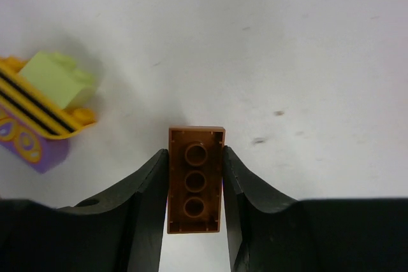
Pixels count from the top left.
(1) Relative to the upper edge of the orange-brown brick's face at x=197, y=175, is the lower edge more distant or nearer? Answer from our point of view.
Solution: More distant
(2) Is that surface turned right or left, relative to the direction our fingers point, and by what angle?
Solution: Right by 9°
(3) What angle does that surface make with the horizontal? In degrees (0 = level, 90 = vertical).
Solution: 3°
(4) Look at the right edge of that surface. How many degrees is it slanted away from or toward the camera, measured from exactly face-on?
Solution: Away by 5°
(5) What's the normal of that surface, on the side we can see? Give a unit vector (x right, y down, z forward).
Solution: (0.10, 0.19, -0.98)
